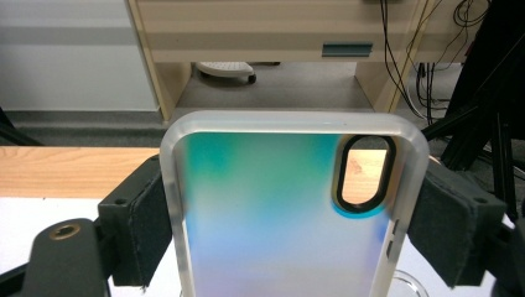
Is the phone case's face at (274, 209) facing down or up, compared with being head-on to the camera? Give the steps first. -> Normal (right, down, forward): (0.07, 0.39, -0.92)
Result: down
